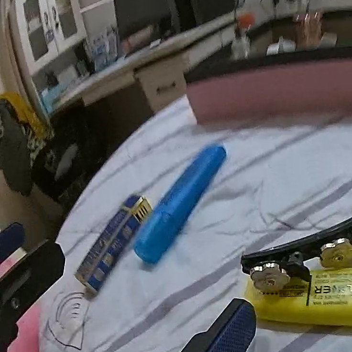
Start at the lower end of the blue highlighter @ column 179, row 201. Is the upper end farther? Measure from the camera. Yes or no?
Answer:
Yes
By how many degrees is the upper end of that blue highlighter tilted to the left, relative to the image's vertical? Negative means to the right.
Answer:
-35
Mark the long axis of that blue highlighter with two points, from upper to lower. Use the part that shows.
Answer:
column 221, row 145 and column 142, row 260
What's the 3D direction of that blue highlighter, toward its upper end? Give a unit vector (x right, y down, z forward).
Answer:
[0.55, -0.64, 0.53]
